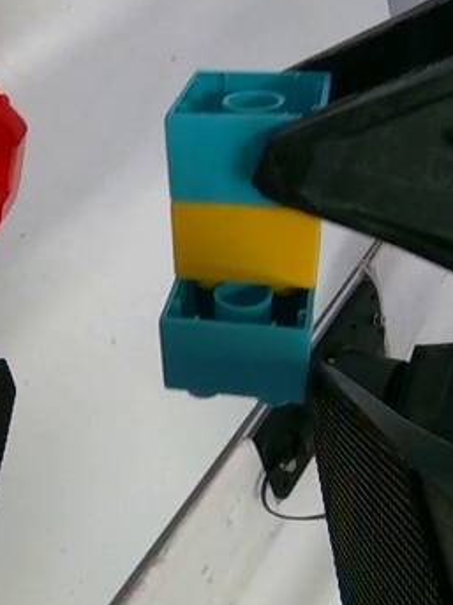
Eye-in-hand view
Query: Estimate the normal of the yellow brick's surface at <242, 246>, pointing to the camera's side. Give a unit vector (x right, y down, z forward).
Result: (-0.13, 0.49, -0.86)
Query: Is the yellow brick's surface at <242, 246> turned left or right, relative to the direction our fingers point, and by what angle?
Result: Left by 11°
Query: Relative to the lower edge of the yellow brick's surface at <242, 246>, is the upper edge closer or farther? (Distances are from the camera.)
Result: Closer
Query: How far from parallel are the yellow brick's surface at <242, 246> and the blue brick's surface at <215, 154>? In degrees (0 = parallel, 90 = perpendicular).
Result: 1°
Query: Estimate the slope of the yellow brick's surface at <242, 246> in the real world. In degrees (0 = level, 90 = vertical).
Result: 63°
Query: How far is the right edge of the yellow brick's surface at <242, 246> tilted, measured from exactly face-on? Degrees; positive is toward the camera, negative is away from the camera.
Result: 7
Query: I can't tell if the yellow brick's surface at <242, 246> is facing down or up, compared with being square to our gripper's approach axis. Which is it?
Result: Up
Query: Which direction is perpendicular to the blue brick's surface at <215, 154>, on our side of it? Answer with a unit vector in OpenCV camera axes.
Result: (-0.12, 0.50, -0.86)
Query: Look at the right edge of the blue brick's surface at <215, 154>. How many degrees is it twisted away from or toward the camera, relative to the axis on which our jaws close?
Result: Toward the camera by 9°
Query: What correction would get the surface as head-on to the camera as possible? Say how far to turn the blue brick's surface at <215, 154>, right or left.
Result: Turn it right by 8°
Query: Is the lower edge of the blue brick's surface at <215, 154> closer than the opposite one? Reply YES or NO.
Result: NO
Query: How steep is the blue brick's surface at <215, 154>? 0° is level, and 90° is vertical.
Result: 63°
